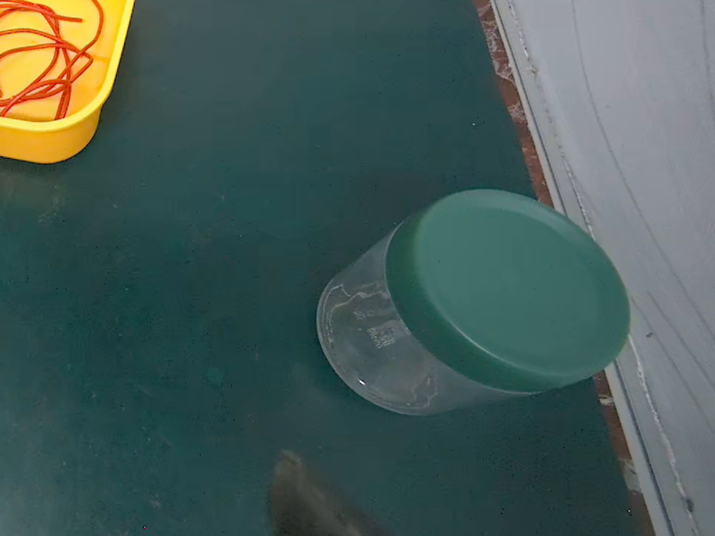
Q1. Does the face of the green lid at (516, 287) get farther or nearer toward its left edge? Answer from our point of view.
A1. Nearer.

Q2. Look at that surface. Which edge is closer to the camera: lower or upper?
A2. The lower edge.

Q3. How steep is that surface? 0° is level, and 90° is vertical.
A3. 2°.

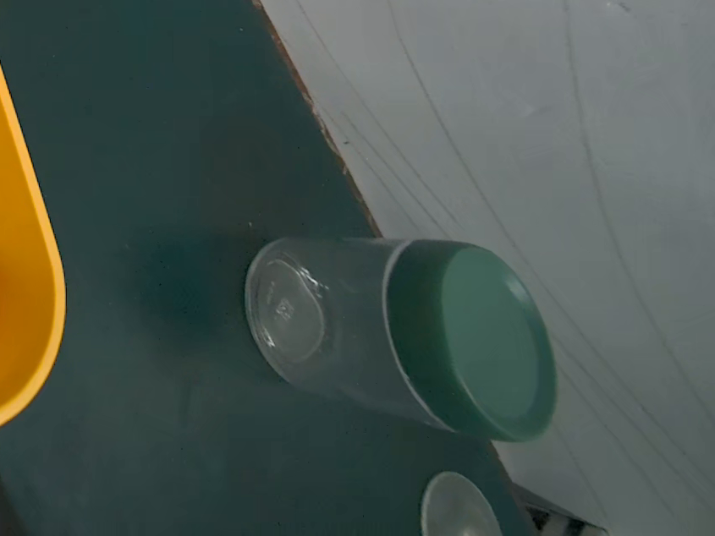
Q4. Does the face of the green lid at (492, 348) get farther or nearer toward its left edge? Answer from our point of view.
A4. Nearer.

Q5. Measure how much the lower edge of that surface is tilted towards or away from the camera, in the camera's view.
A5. 0°.

